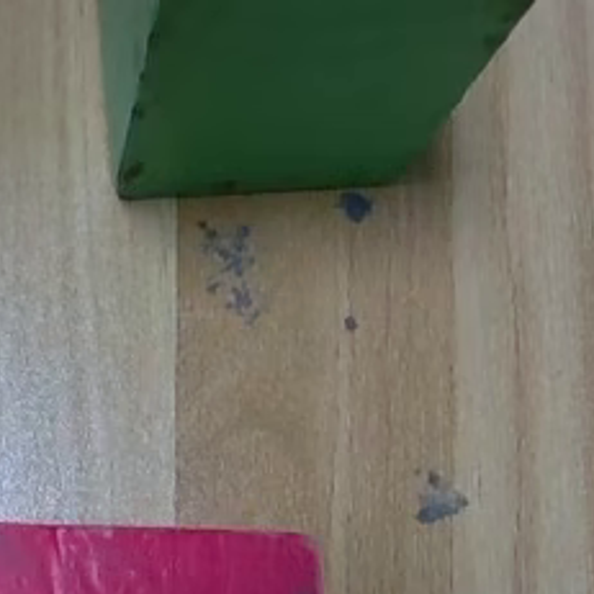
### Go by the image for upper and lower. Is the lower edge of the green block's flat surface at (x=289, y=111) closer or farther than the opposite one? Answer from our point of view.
Farther.

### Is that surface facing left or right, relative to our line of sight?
Right.

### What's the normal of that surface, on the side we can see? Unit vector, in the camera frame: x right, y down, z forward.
(0.16, 0.86, -0.48)

